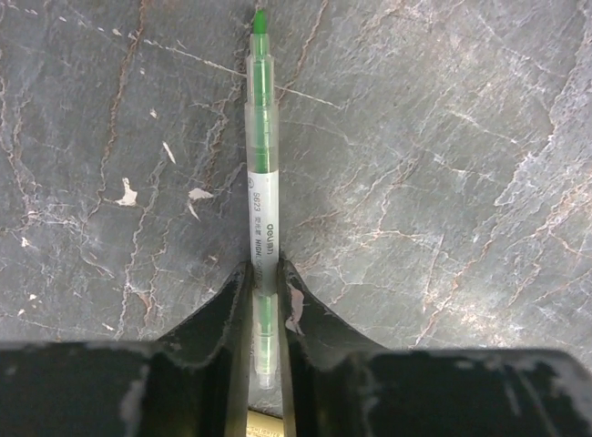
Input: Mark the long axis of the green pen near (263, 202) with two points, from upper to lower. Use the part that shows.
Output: (259, 10) and (266, 388)
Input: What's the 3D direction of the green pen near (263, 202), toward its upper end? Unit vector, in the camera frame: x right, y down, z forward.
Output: x=0.02, y=-0.90, z=-0.44
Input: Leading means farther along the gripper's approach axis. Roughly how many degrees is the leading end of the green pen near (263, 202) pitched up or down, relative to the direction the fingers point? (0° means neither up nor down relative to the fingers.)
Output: up by 66 degrees
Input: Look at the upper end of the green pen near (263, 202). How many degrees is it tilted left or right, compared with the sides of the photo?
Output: left by 1 degree
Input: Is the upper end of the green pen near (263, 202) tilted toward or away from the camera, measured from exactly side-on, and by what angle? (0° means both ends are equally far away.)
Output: toward the camera by 30 degrees
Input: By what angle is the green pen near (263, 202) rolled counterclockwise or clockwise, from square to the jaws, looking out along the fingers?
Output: 0 degrees
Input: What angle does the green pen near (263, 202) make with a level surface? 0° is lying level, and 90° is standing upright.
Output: 2 degrees
